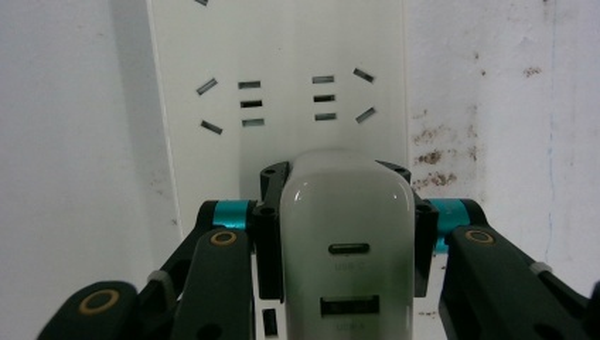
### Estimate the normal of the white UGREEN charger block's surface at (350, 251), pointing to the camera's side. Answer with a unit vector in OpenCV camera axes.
x=0.00, y=0.13, z=-0.99

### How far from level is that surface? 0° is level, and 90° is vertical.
4 deg

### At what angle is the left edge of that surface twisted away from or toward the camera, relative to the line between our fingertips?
0 deg

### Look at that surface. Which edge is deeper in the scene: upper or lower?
lower

